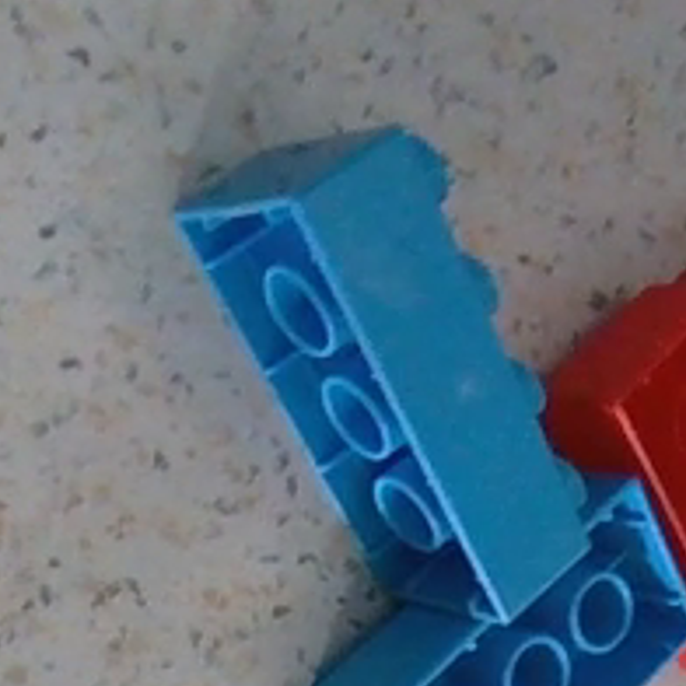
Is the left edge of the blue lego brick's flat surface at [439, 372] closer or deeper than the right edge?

Closer.

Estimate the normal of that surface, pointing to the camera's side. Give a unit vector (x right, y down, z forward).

[0.53, -0.01, -0.85]

